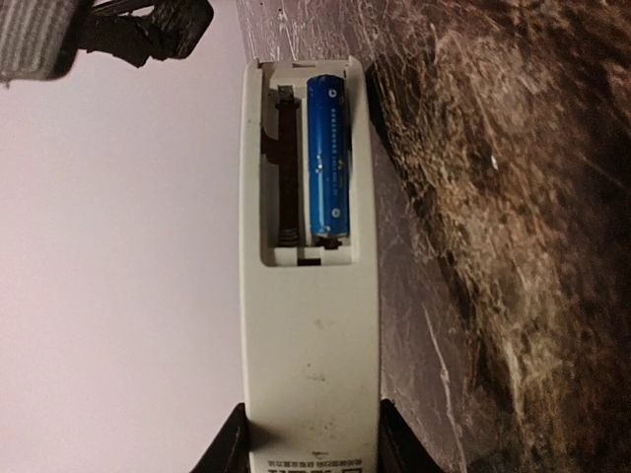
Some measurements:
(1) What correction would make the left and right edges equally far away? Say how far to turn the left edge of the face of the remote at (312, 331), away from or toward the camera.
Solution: Turn it 2° away from the camera
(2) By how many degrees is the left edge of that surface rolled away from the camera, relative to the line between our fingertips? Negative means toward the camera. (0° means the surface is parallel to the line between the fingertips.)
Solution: -2
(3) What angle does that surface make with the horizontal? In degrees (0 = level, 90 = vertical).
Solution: 84°
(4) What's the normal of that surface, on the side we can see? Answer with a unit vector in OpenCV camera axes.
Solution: [0.04, -0.12, -0.99]
